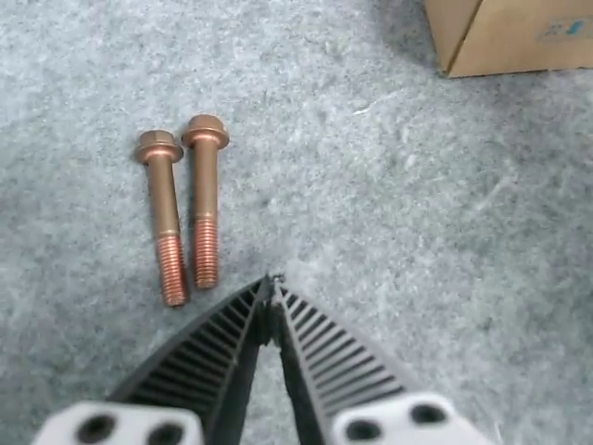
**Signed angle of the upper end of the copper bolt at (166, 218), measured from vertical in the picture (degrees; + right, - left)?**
-6

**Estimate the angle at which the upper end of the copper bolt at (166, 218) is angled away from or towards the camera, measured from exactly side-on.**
21 degrees away

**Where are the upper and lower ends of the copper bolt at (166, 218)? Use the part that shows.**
(156, 130) and (175, 306)

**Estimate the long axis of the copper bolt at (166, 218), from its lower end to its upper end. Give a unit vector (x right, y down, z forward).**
x=-0.19, y=-0.94, z=0.29

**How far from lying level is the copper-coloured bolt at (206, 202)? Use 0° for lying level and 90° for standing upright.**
5 degrees

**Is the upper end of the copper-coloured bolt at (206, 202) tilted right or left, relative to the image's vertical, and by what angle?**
0 degrees

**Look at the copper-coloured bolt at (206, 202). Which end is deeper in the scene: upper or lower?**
upper

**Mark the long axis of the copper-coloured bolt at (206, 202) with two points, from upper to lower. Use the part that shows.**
(205, 115) and (206, 288)

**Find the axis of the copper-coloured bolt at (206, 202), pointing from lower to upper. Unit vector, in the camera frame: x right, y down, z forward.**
x=-0.06, y=-0.96, z=0.28

